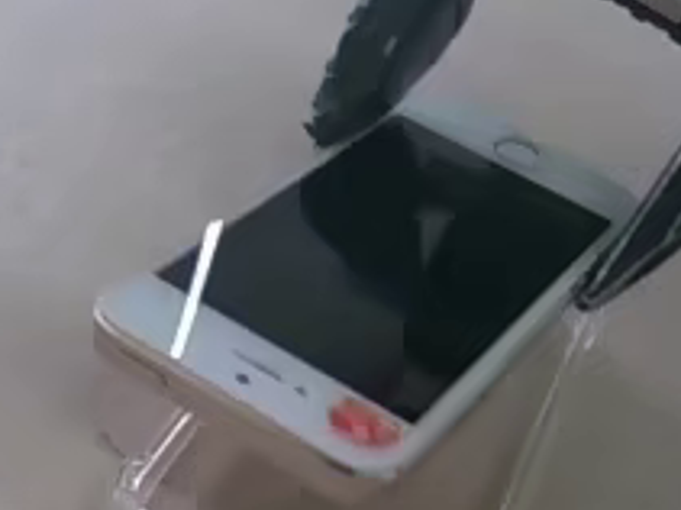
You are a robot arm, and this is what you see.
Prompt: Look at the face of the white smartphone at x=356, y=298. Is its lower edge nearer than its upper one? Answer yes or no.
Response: yes

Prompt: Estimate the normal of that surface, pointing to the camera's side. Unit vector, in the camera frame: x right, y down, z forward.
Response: (0.23, -0.83, -0.50)

